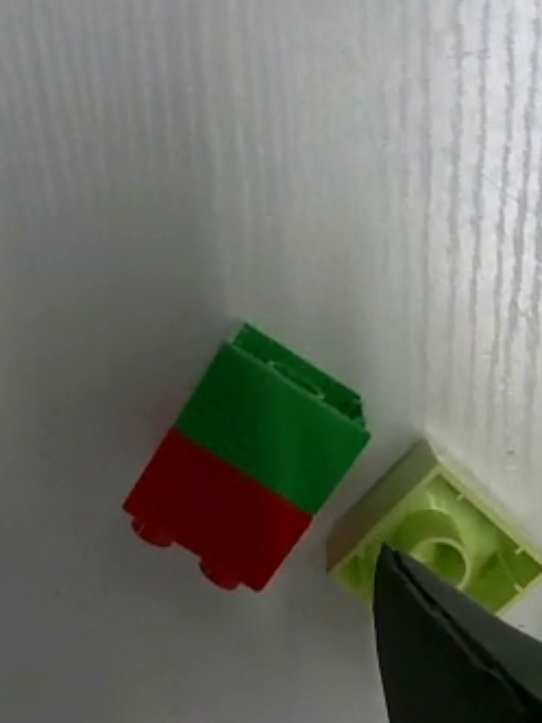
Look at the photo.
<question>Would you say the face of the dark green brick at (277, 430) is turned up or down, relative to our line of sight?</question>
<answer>down</answer>
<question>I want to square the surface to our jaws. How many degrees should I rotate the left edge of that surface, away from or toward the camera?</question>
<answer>turn it 7° toward the camera</answer>
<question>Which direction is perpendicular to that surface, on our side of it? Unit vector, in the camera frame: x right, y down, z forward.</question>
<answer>[-0.06, 0.17, -0.98]</answer>
